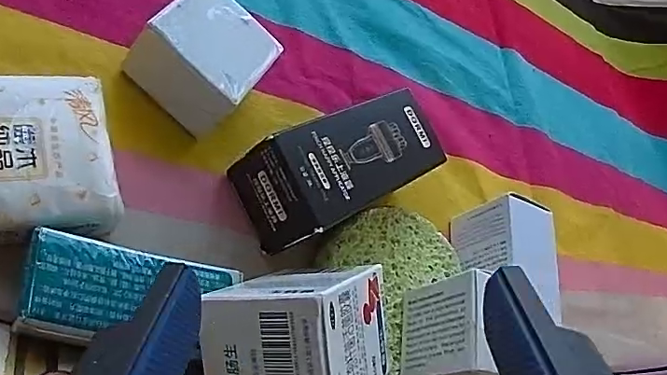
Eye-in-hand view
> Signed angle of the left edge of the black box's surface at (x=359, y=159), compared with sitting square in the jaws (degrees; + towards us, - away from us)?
35
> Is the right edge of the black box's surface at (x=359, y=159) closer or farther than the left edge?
farther
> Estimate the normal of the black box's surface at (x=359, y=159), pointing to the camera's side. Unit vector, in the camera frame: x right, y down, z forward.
x=0.57, y=-0.32, z=-0.75
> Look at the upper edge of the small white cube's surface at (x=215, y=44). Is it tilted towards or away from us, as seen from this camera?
away
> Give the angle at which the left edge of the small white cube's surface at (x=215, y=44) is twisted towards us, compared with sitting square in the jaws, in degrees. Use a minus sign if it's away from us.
36
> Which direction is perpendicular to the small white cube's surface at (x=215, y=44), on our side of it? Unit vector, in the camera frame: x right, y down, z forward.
x=0.59, y=-0.32, z=-0.75
